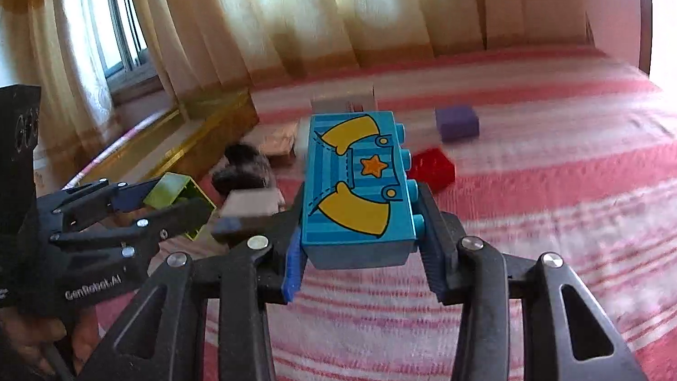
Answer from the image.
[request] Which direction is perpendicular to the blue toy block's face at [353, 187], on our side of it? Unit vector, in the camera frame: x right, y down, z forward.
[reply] (-0.09, -0.53, -0.85)
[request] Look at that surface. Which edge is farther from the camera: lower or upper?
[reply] upper
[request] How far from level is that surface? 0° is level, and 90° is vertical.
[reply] 20 deg
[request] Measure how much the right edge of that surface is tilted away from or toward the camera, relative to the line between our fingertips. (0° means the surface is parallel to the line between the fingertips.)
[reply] 2 deg toward
